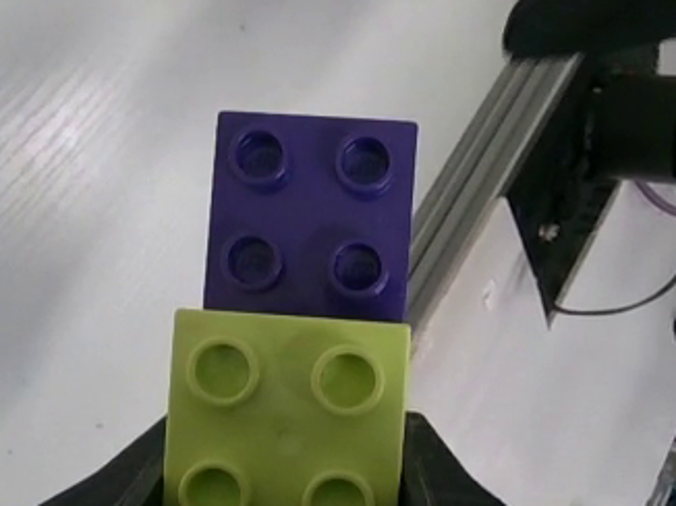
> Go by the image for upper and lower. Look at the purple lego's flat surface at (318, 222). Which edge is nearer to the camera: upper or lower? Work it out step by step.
Normal (right, down, forward): x=0.04, y=-0.16, z=-0.99
Result: The lower edge
